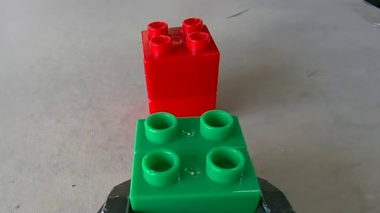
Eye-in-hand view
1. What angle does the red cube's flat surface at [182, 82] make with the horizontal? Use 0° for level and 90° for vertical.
87 degrees
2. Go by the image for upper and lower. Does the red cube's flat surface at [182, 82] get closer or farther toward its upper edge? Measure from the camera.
closer
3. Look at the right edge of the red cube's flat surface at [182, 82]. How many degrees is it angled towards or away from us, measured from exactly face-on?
7 degrees away from us
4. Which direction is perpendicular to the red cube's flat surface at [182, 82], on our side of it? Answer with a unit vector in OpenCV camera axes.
(0.12, 0.63, -0.77)
